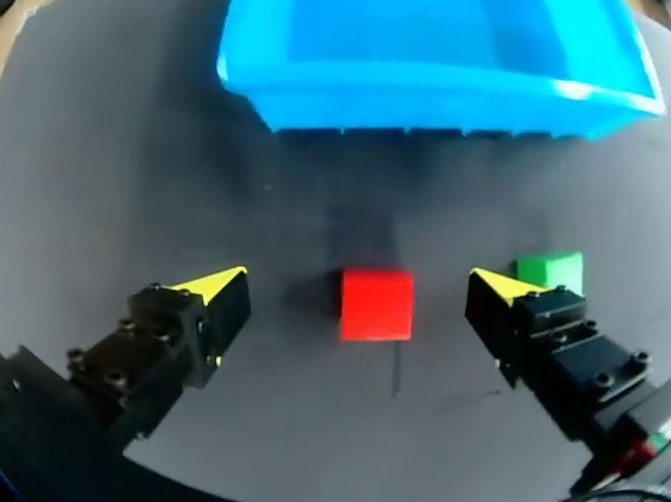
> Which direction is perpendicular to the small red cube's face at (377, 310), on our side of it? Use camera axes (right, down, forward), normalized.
[-0.02, 0.03, -1.00]
